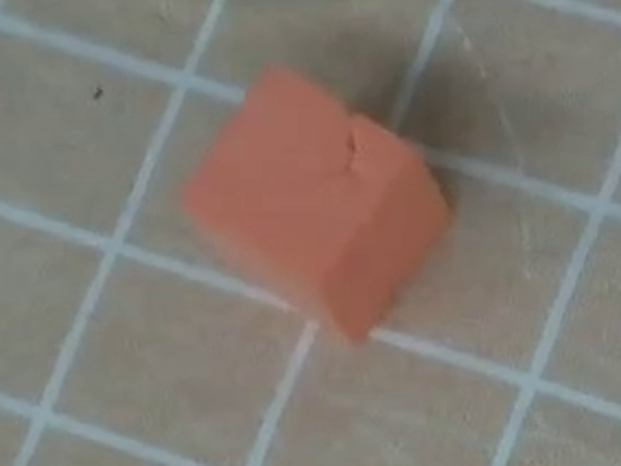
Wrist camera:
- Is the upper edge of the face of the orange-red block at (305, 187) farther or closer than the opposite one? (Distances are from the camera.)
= farther
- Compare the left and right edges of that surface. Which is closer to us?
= the right edge
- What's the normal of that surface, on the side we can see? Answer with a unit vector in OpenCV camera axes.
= x=-0.26, y=-0.32, z=-0.91
